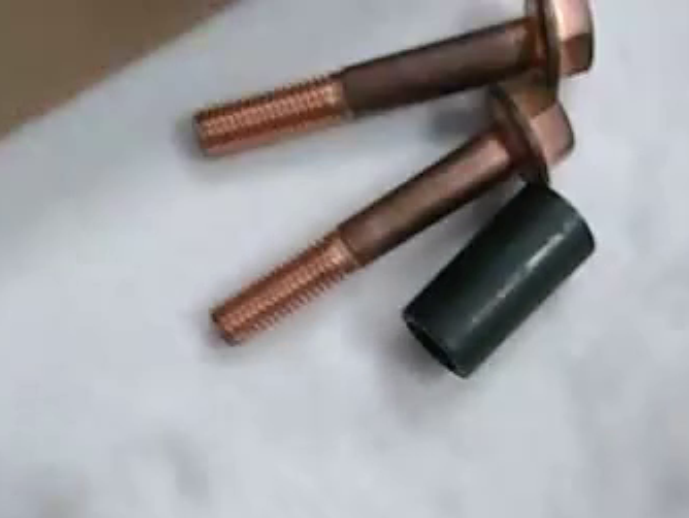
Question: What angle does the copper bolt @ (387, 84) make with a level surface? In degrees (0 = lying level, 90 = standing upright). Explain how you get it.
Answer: Ends: right (592, 28); left (197, 136)
Axis, left to right (right, down, forward): (0.97, -0.22, -0.10)
Up: (-0.02, -0.25, -0.97)
Result: 8°

